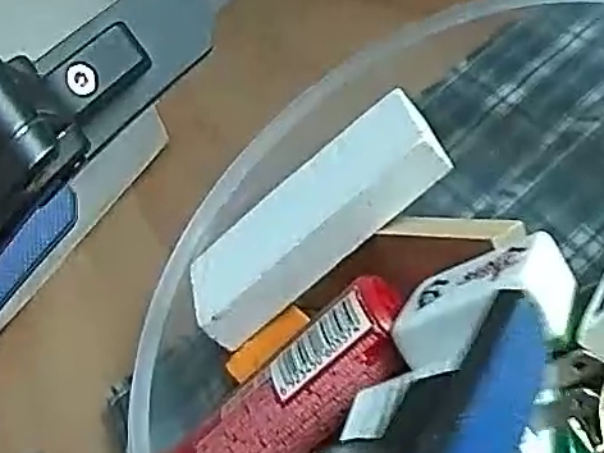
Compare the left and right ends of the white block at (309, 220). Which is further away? left
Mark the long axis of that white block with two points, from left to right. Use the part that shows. (195, 322) and (428, 121)
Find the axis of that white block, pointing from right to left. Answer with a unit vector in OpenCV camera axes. (-0.75, 0.62, 0.25)
